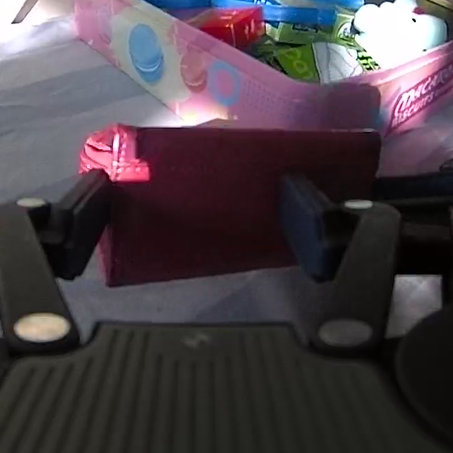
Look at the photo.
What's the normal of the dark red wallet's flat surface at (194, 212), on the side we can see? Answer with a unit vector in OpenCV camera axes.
x=0.29, y=0.41, z=-0.86

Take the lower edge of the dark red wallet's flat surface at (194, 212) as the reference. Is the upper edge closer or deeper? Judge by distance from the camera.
closer

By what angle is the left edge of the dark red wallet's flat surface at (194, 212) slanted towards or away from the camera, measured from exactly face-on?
towards by 15°

